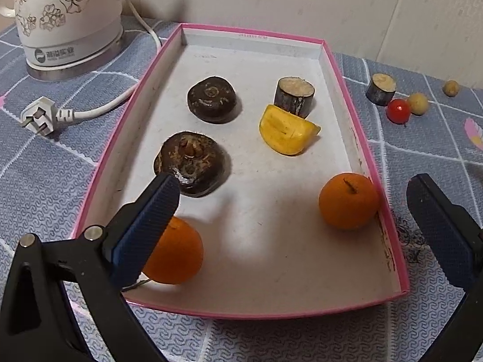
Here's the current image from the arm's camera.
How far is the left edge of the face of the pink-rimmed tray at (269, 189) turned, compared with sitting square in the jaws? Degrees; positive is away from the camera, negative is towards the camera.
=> -10
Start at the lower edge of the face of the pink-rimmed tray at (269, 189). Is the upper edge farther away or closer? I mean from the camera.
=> Farther away.
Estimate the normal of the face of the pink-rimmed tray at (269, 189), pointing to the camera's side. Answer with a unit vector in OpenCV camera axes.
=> (0.05, -0.56, -0.83)
